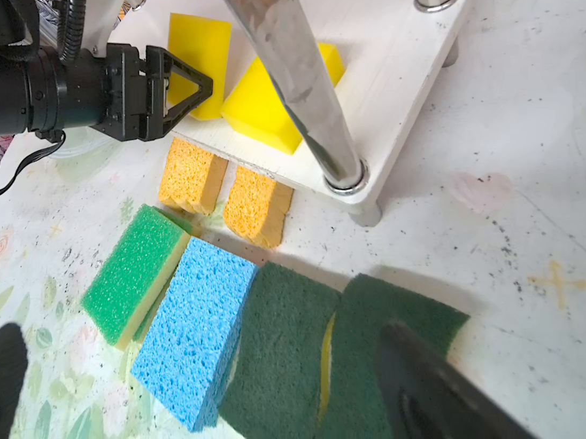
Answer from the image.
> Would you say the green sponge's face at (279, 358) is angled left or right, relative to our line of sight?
left
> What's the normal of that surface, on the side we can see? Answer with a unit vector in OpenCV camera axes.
x=-0.31, y=-0.37, z=-0.88
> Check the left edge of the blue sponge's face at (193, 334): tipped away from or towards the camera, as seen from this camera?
away
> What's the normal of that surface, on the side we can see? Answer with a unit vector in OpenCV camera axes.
x=-0.34, y=-0.37, z=-0.86
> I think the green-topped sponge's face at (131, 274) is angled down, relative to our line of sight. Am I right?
no
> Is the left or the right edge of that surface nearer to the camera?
right
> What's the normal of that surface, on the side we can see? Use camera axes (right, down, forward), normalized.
x=-0.32, y=-0.38, z=-0.87
